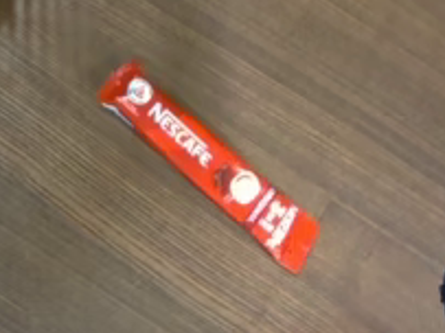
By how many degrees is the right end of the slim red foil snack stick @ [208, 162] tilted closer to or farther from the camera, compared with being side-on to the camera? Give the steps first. Ends: right [313, 254]; left [110, 78]
Axis, left to right (right, down, forward): (0.74, 0.64, 0.22)
Result: Farther from the camera by 12 degrees.
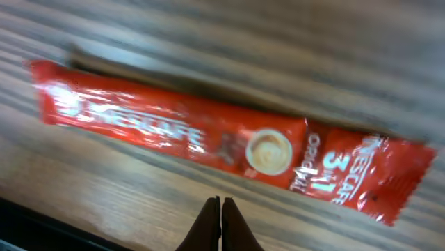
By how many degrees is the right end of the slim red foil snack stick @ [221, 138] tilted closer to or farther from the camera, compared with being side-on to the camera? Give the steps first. Ends: right [427, 192]; left [23, 85]
Axis, left to right (right, down, forward): (0.96, 0.25, -0.10)
Result: Closer to the camera by 10 degrees.
